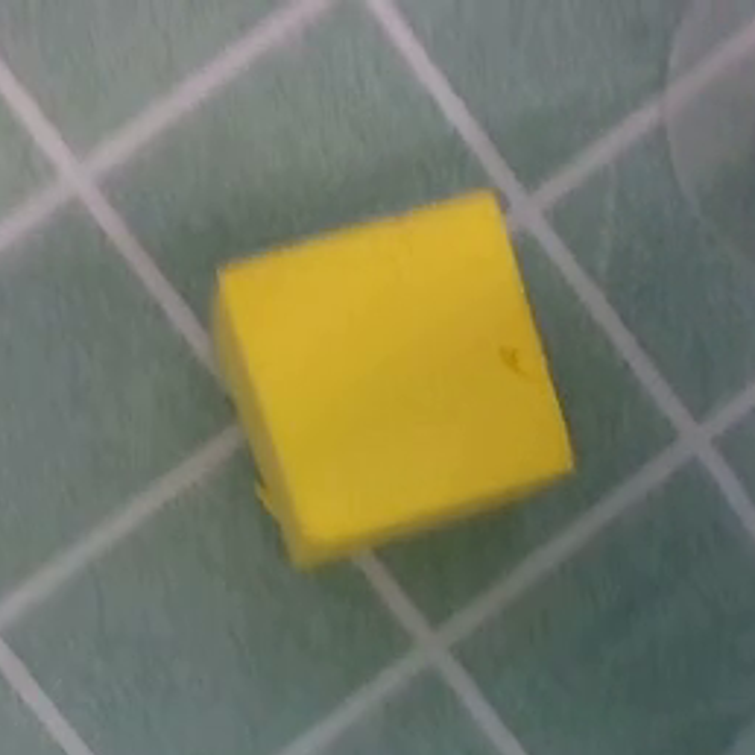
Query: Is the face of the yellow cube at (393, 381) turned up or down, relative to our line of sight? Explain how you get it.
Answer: Normal (right, down, forward): x=-0.08, y=-0.24, z=-0.97
Result: up
